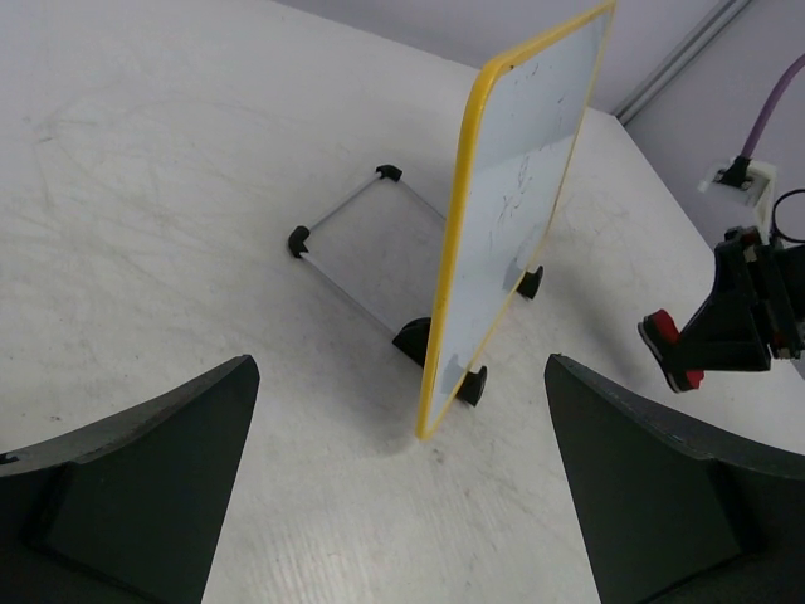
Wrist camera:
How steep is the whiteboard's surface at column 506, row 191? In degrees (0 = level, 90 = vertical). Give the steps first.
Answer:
Normal (right, down, forward): (0.88, 0.35, -0.32)
Up: (0.47, -0.53, -0.70)
Result: 63 degrees
